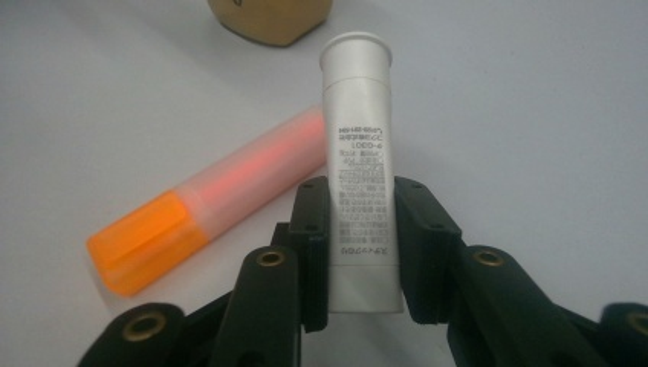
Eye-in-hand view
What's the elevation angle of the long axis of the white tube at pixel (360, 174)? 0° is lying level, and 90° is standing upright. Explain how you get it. Ends: lower (365, 312); upper (354, 32)
Axis, upper to lower (right, down, forward): x=0.01, y=0.96, z=-0.26
Up: x=-0.01, y=-0.57, z=-0.82
Result: 19 deg
